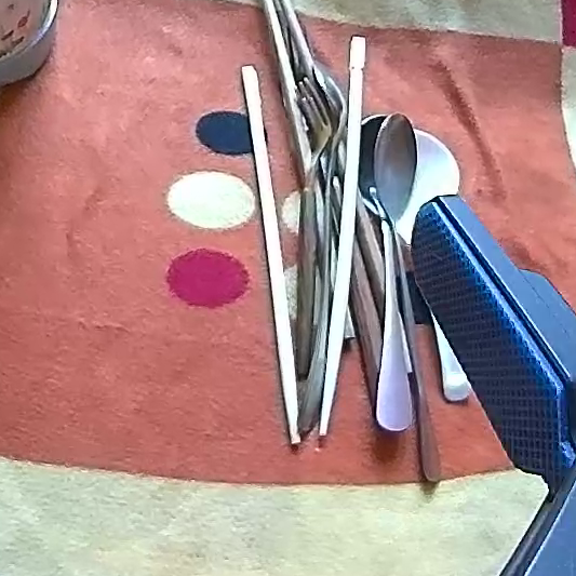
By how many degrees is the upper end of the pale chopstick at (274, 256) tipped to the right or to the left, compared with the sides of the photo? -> 7° to the left.
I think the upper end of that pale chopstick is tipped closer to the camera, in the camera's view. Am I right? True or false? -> False.
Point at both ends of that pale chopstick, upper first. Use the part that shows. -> (248, 66) and (294, 445)
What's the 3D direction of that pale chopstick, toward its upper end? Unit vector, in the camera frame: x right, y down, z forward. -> [-0.13, -0.93, 0.34]
